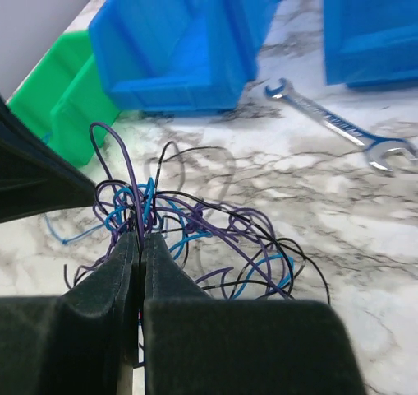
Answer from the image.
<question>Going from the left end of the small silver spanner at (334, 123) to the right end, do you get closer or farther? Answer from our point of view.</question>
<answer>Closer</answer>
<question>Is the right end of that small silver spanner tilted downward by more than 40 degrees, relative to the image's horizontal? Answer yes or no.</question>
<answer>No</answer>
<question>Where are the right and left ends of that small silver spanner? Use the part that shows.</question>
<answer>(409, 168) and (269, 83)</answer>
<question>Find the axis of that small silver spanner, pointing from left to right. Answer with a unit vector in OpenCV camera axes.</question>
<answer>(0.51, 0.62, -0.59)</answer>
